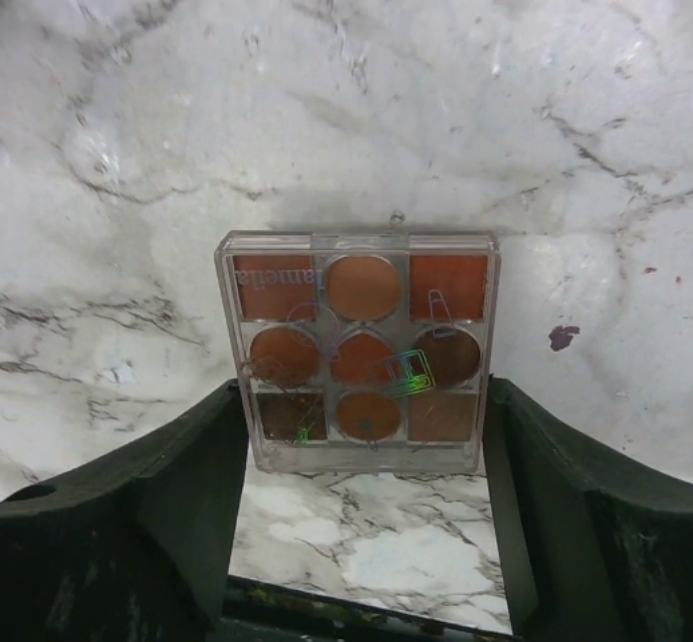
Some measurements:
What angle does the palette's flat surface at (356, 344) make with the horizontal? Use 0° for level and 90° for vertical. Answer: 5 degrees
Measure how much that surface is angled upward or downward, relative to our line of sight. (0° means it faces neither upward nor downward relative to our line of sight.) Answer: 27 degrees downward
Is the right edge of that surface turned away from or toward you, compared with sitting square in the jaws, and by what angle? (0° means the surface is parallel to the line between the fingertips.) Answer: 2 degrees away from me
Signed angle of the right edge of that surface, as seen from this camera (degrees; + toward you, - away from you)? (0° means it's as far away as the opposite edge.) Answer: 2
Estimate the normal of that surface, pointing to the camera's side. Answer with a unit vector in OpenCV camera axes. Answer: (-0.05, 0.41, -0.91)
